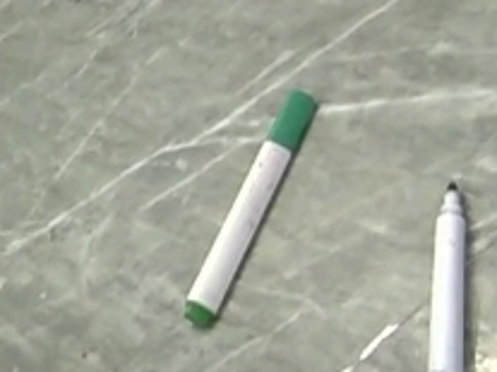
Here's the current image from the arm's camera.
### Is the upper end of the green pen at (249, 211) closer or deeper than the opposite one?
deeper

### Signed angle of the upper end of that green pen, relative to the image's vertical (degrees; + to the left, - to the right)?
-25

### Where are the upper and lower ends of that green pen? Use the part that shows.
(305, 93) and (195, 325)

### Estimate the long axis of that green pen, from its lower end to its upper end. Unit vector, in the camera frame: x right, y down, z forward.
x=0.37, y=-0.84, z=0.39

